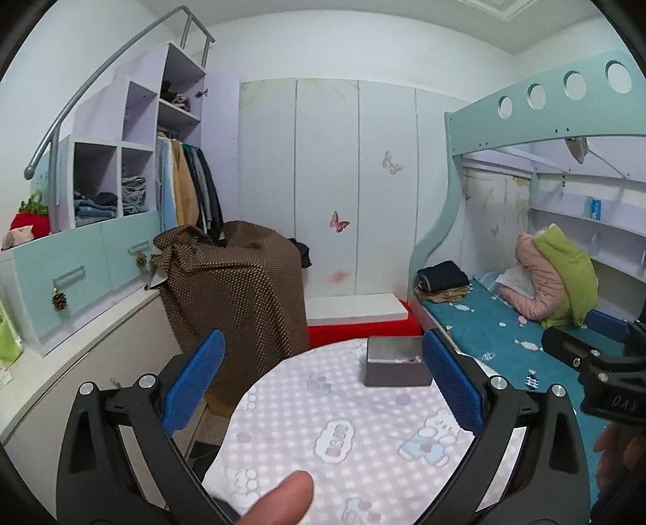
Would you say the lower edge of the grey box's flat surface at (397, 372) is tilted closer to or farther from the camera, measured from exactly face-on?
Farther
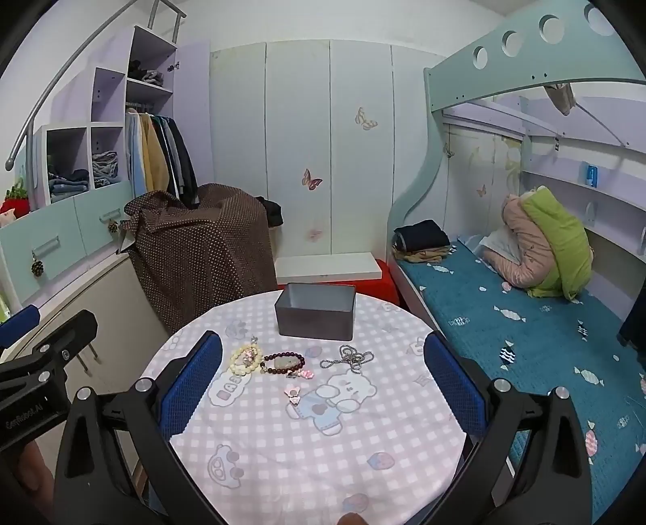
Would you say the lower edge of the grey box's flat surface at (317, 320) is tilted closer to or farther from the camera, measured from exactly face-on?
Farther
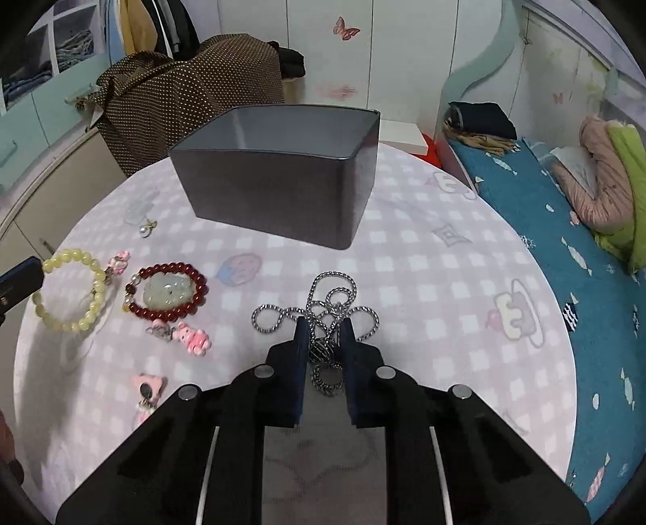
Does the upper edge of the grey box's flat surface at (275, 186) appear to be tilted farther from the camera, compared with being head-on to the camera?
No
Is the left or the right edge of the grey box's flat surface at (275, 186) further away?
Left
